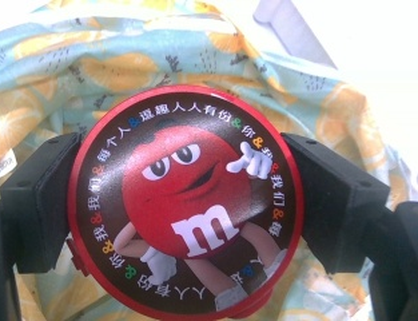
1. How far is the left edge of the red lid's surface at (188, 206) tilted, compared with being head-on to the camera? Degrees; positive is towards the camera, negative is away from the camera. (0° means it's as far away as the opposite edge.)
6
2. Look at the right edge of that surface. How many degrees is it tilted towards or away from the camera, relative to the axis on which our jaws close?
0 deg
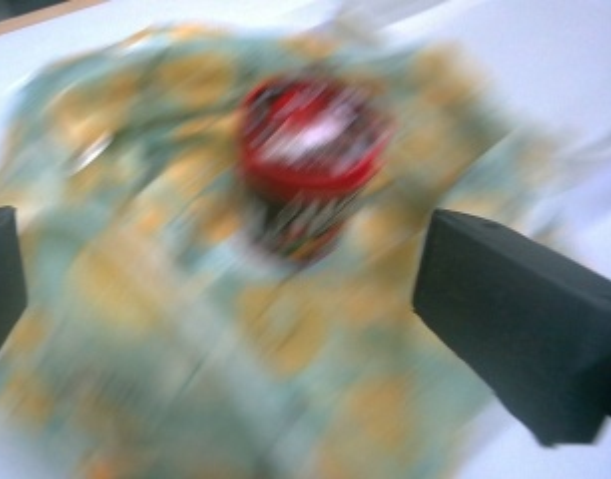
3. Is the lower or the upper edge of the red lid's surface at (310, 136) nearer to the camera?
Lower
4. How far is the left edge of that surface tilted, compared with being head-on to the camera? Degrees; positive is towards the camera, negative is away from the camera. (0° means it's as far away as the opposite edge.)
4
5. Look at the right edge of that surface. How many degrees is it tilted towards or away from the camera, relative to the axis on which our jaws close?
Towards by 11 deg
